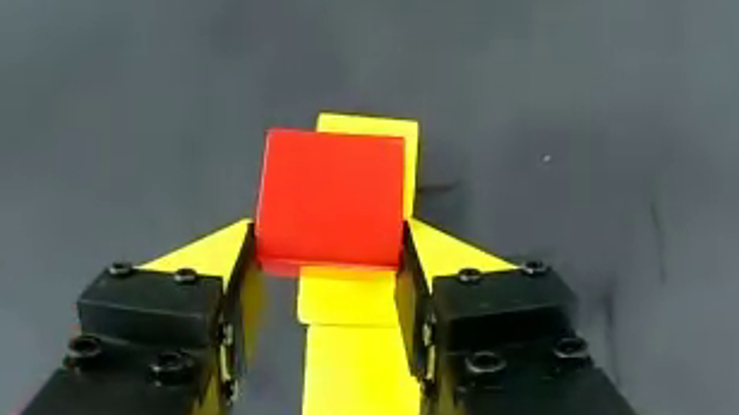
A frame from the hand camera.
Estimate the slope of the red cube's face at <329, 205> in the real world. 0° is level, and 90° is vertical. 3 degrees.
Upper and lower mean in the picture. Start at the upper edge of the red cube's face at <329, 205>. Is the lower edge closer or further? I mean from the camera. Closer.
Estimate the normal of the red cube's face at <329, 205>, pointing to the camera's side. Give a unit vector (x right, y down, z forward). [0.01, -0.26, -0.97]
